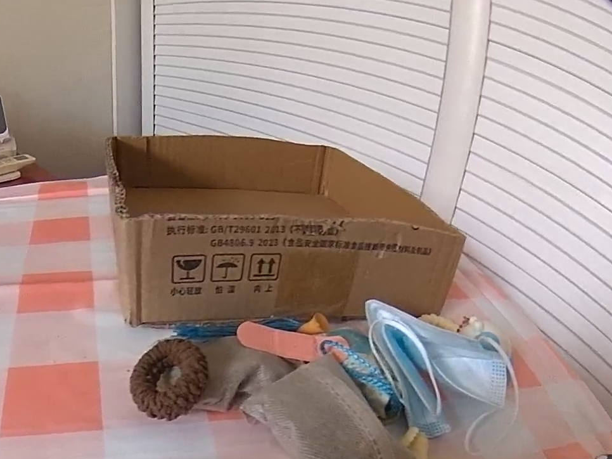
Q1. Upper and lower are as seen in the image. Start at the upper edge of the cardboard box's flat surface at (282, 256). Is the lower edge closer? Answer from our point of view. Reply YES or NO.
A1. NO

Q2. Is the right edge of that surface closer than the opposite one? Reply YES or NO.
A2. NO

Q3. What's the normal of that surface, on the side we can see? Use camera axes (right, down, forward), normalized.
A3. x=0.39, y=0.42, z=-0.82

